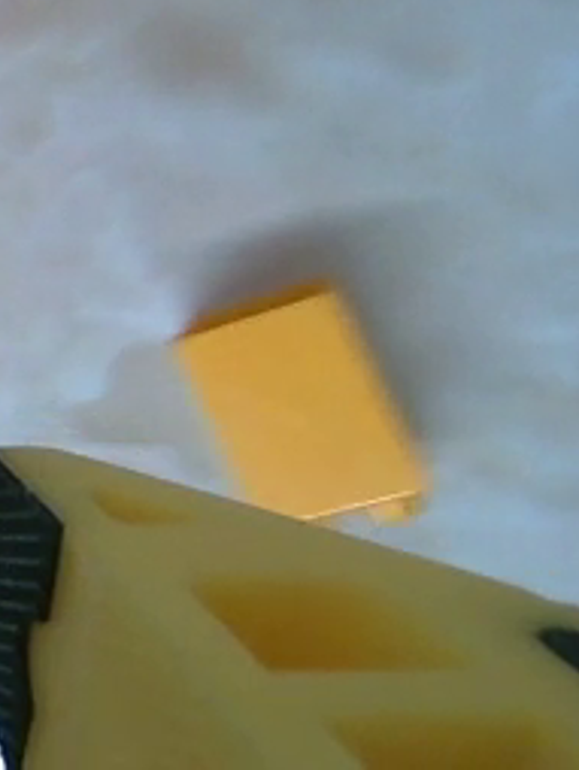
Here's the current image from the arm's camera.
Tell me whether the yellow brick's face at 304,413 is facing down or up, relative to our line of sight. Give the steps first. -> Normal (right, down, forward): [-0.03, 0.18, -0.98]
Result: down
